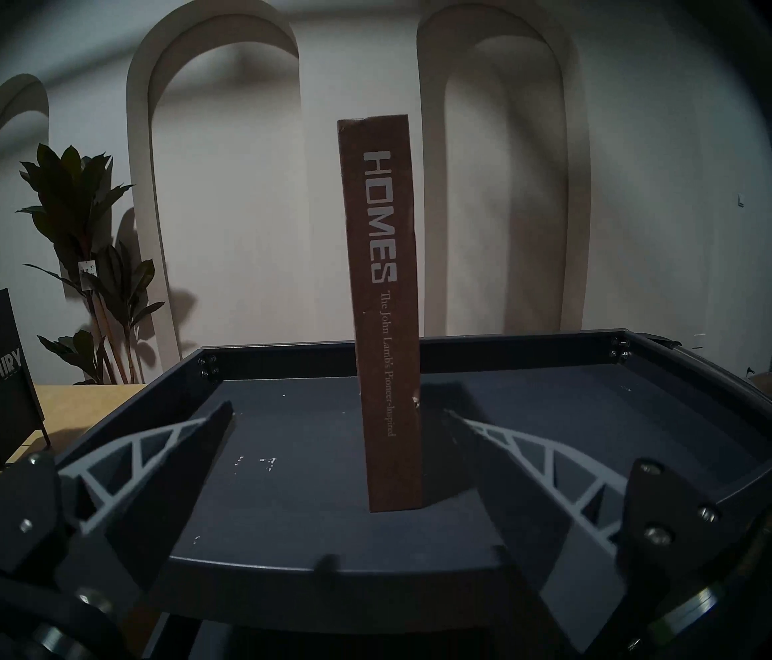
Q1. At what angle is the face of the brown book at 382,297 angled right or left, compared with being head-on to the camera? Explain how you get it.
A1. Normal (right, down, forward): (0.12, 0.28, -0.95)
Result: 6 degrees right

